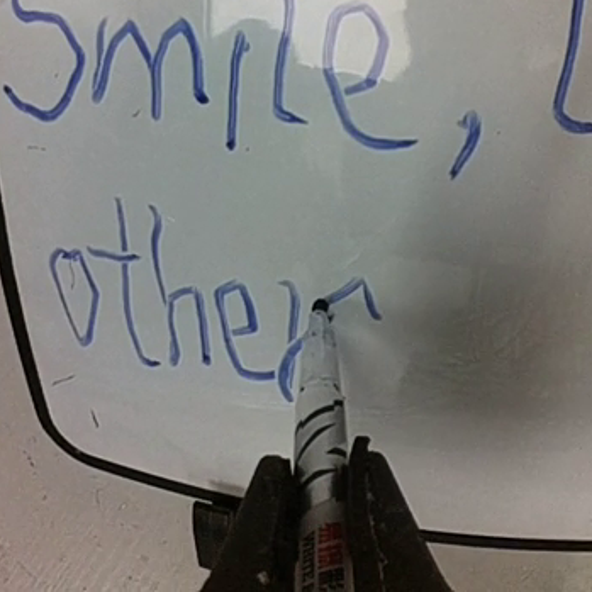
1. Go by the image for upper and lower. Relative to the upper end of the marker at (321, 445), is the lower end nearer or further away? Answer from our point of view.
nearer
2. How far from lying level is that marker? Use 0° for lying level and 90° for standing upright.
35 degrees
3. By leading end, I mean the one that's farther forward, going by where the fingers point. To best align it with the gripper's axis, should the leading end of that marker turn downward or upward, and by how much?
turn it upward by 10 degrees
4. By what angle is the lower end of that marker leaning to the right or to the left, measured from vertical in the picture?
to the right by 1 degree
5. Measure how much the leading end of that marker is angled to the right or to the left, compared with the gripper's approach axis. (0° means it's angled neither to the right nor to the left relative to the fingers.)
to the left by 1 degree
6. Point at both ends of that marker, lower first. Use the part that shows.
(325, 591) and (317, 299)
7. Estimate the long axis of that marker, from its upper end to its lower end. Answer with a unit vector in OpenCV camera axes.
x=-0.02, y=0.46, z=-0.89
